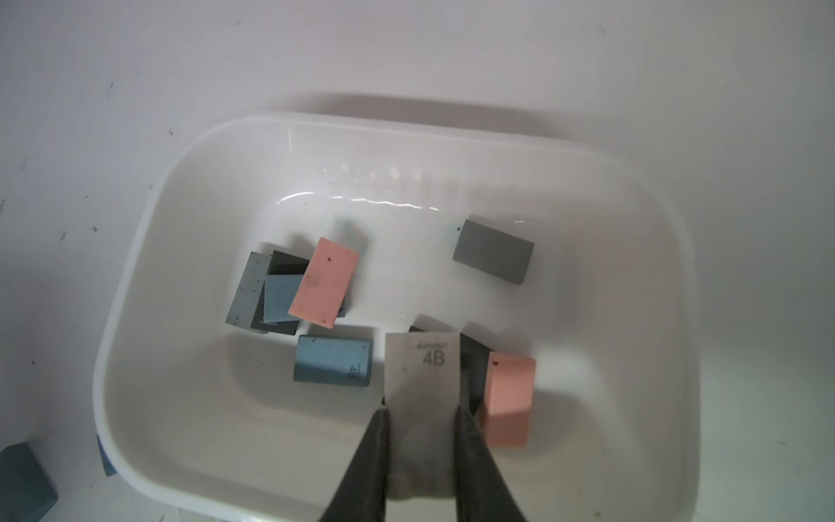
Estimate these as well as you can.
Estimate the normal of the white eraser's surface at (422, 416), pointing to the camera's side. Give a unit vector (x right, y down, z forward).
x=-0.07, y=-0.31, z=-0.95
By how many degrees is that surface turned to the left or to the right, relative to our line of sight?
left by 3 deg
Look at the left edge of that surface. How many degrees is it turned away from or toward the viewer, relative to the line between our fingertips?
away by 4 deg
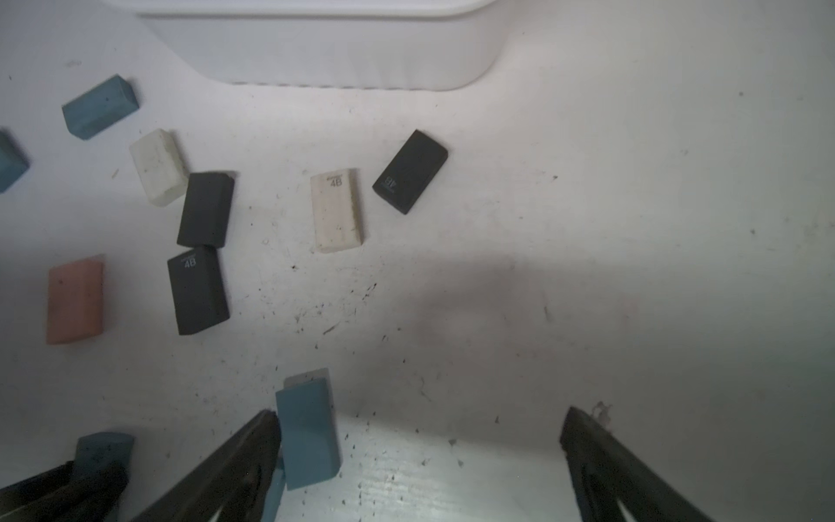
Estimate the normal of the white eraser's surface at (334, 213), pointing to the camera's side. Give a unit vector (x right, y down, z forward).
x=-0.08, y=-0.20, z=-0.98
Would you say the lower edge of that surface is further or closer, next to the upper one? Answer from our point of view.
closer
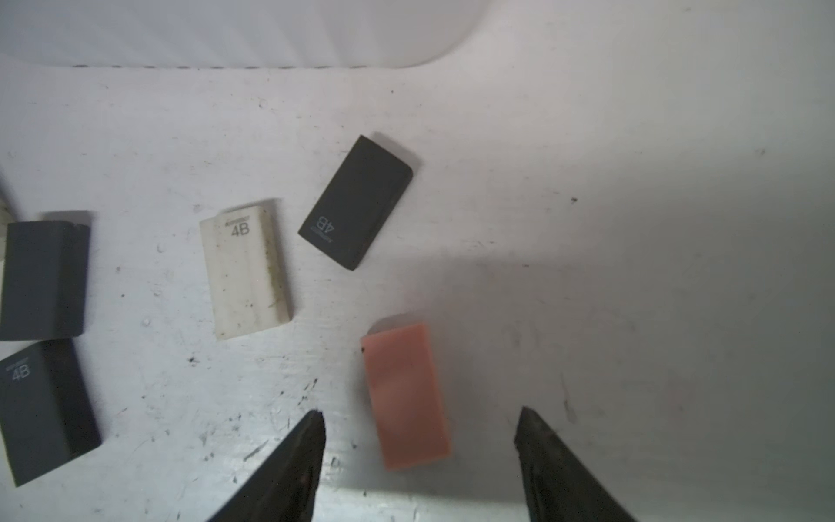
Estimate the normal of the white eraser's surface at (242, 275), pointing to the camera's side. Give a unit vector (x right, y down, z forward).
x=-0.03, y=-0.09, z=-0.99
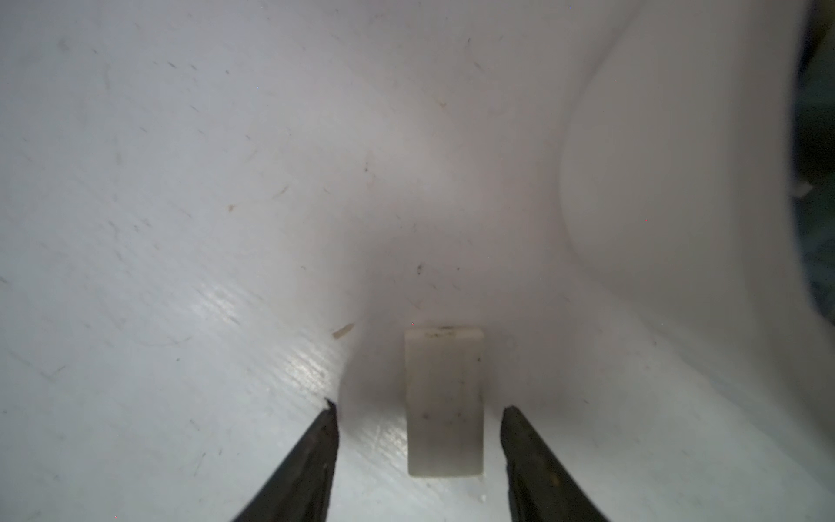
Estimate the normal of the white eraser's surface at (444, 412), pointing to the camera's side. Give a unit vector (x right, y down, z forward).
x=0.02, y=0.12, z=-0.99
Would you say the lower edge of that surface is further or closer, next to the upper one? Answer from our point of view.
further
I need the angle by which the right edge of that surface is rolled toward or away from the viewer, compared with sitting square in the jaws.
away by 1 deg
